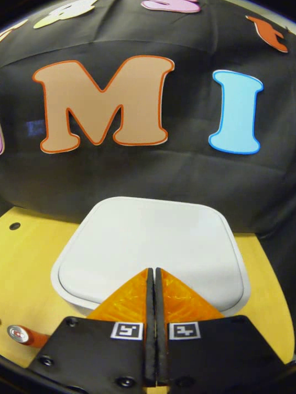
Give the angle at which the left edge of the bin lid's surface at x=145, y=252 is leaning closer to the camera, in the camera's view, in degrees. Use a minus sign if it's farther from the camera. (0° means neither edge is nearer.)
4
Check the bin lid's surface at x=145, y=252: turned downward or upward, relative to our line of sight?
up
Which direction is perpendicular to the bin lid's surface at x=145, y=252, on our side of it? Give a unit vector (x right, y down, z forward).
(0.07, -0.84, -0.54)
